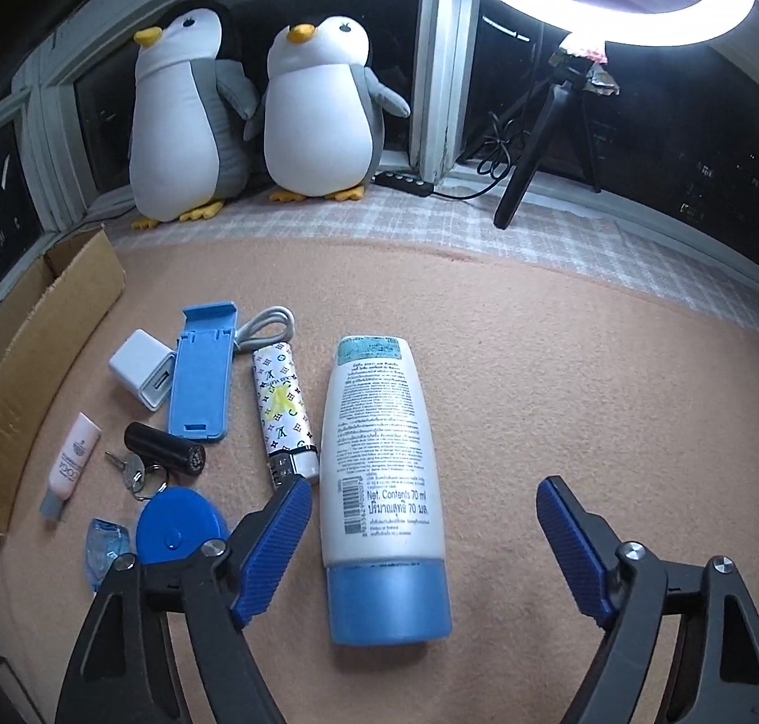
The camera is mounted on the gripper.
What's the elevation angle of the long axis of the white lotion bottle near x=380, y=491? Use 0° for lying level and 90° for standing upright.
2°

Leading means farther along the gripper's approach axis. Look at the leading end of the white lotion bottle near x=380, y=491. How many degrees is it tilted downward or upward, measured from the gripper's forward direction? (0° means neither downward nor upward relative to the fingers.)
upward by 38°

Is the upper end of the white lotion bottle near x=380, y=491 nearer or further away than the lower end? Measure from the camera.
further away

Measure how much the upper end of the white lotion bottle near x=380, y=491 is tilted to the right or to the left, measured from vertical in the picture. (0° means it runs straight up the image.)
to the left by 3°

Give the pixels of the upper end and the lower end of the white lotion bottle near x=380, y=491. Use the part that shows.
x=375, y=336 and x=392, y=644

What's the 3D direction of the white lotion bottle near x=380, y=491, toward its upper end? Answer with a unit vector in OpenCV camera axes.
x=-0.02, y=-0.75, z=0.66

